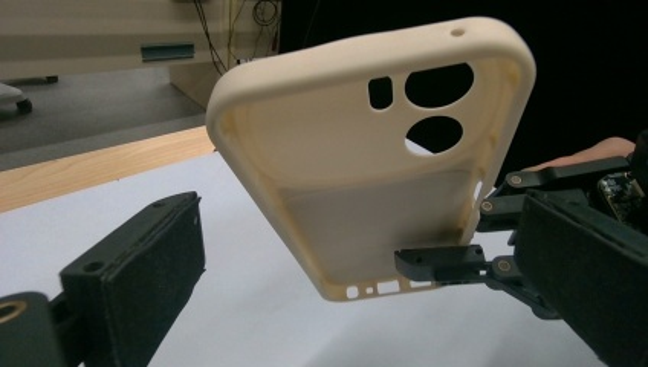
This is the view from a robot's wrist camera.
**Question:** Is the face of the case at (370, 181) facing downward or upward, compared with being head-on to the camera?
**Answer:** Downward

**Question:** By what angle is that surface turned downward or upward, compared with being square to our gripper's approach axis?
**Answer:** Downward by 35 degrees

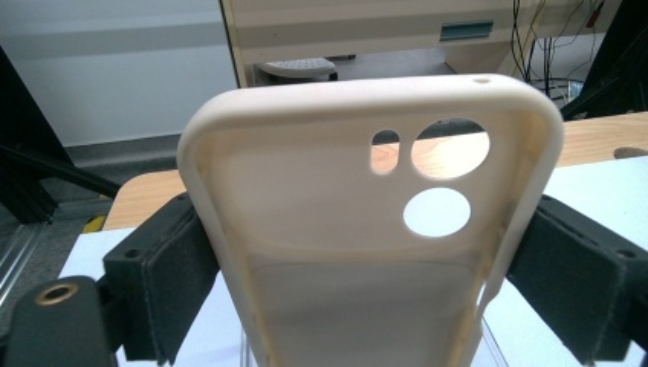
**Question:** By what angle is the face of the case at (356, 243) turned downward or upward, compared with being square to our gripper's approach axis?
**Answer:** Downward by 13 degrees

